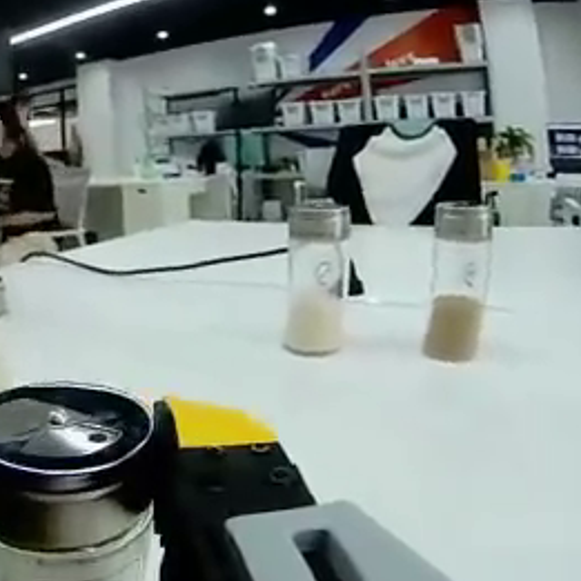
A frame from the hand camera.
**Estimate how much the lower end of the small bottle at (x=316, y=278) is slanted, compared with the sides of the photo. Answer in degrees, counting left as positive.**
3

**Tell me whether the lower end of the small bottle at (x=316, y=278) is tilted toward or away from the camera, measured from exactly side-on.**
away

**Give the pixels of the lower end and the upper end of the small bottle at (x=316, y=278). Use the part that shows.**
(x=310, y=354) and (x=318, y=201)

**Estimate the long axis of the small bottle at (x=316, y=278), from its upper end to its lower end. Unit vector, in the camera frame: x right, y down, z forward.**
[-0.03, 0.96, 0.26]

